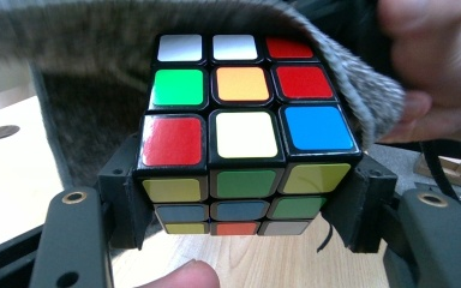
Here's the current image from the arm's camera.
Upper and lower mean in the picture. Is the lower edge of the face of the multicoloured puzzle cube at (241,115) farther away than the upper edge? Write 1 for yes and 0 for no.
0

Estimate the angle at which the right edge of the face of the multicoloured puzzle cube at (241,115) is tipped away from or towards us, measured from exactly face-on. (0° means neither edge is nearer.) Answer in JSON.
{"direction": "away", "degrees": 6}

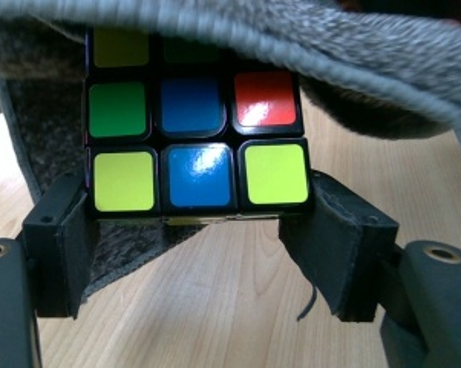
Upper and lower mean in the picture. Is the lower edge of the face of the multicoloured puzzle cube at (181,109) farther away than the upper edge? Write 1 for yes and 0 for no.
0

